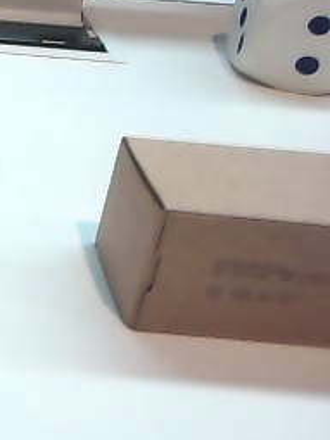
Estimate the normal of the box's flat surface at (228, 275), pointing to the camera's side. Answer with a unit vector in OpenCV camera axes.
[0.29, 0.56, -0.78]
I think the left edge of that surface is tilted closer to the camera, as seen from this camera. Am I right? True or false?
true
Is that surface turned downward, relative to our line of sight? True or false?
true
